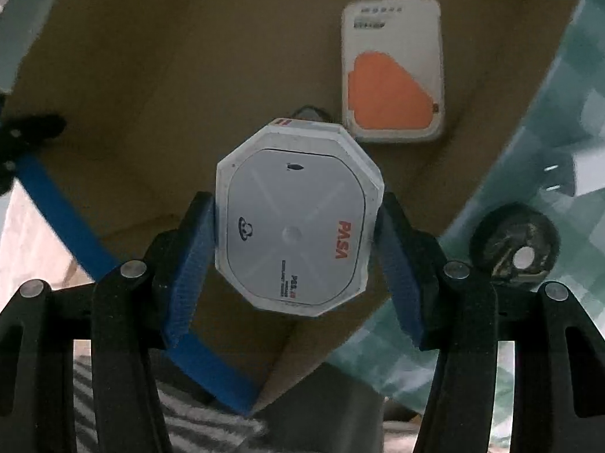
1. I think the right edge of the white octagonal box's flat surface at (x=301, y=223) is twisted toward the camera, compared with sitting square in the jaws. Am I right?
yes
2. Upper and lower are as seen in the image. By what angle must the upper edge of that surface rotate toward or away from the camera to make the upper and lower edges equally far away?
turn it 19° away from the camera
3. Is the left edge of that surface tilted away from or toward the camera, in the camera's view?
away
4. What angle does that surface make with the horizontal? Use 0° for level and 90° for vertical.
7°
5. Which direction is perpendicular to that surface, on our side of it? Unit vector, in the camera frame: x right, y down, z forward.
x=-0.13, y=0.33, z=-0.94
